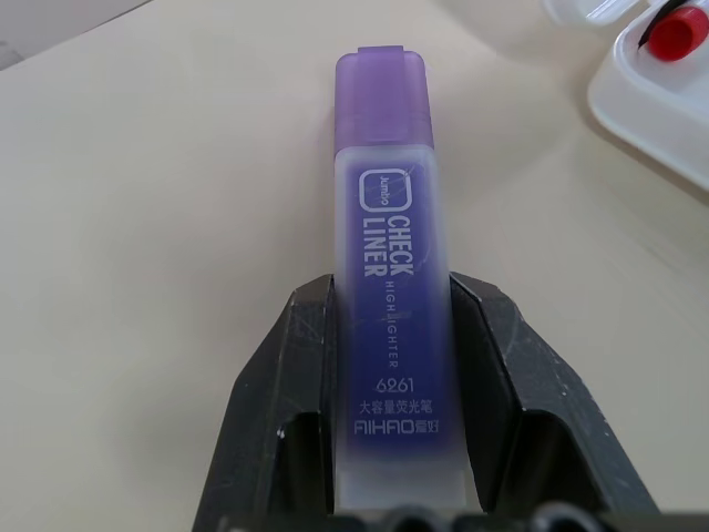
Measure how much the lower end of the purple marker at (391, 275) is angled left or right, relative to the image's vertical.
2° right
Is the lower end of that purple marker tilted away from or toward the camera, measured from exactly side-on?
toward the camera
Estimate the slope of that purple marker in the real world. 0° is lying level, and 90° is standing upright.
1°
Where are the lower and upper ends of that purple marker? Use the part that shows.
(398, 508) and (383, 46)
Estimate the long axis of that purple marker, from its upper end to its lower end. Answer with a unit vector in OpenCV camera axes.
[0.00, 0.91, -0.41]
